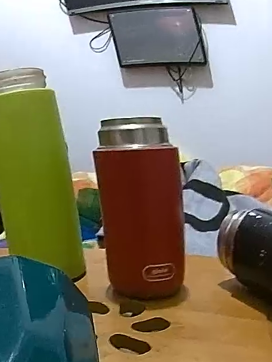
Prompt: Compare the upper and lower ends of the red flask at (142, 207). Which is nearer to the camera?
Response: the upper end

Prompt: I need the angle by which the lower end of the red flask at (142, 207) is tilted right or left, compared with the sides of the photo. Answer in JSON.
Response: {"direction": "right", "degrees": 5}

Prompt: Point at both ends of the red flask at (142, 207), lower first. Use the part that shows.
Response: (146, 298) and (130, 117)

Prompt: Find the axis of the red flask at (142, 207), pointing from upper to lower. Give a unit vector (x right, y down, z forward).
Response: (0.07, 0.99, 0.08)

